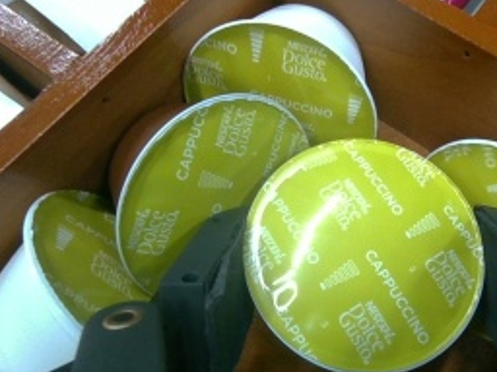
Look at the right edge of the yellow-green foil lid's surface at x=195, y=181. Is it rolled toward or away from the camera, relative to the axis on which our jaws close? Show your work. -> Normal (right, down, forward): x=0.45, y=0.26, z=-0.85
Line between the fingertips: x=0.99, y=-0.01, z=-0.17
Result: Away.
